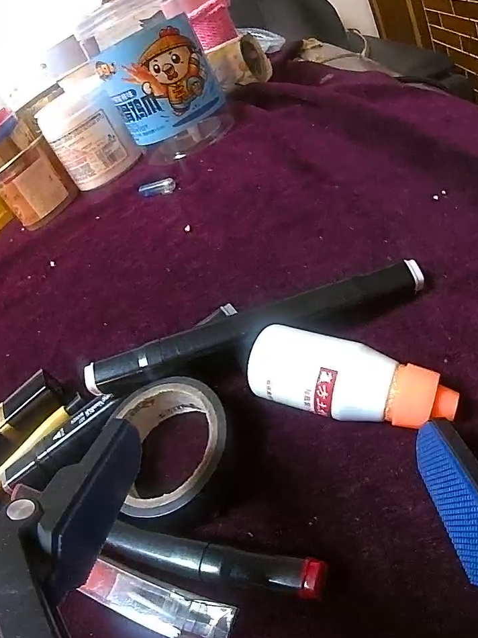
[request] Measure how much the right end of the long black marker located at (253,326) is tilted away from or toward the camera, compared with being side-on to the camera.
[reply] 0°
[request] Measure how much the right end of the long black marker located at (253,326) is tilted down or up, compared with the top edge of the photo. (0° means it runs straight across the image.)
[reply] 19° up
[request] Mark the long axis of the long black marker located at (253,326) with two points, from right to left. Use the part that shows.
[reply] (421,268) and (85,382)
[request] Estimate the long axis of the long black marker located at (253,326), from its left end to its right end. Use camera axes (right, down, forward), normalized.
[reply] (0.95, -0.32, -0.03)
